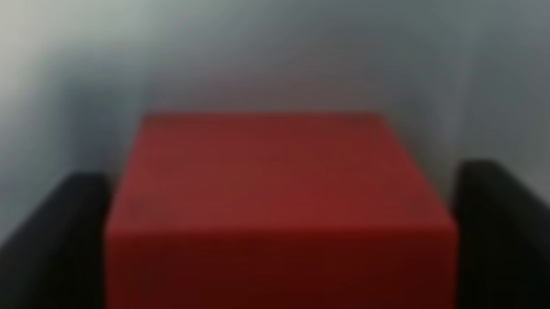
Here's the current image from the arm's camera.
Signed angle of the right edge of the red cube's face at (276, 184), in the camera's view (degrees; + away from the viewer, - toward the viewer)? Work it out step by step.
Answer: Normal (right, down, forward): x=0.04, y=-0.88, z=-0.48
Result: 5
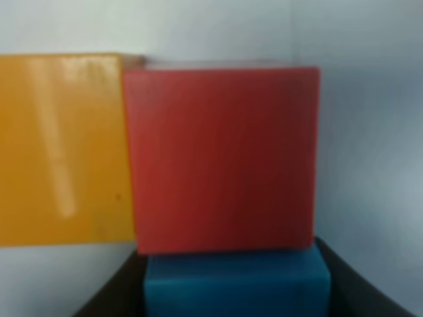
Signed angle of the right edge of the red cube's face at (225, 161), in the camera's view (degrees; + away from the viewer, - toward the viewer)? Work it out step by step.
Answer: Normal (right, down, forward): x=0.07, y=0.26, z=-0.96
Result: 6
